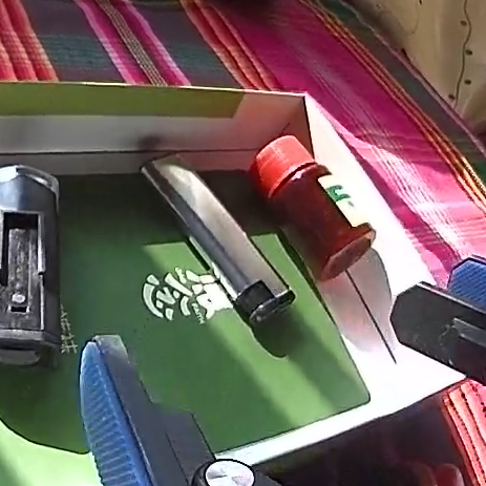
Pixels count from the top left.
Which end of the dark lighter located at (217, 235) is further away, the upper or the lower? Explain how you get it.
Ends: upper (154, 156); lower (277, 315)
Axis, lower to upper (right, down, forward): x=-0.61, y=-0.75, z=0.27
Result: upper
